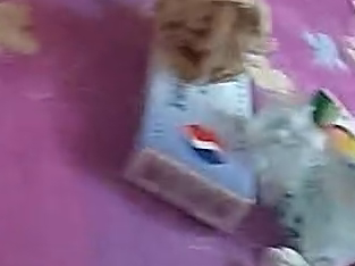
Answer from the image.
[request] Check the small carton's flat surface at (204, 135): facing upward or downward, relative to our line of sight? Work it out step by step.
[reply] Normal (right, down, forward): [0.52, -0.65, -0.55]
Result: Up
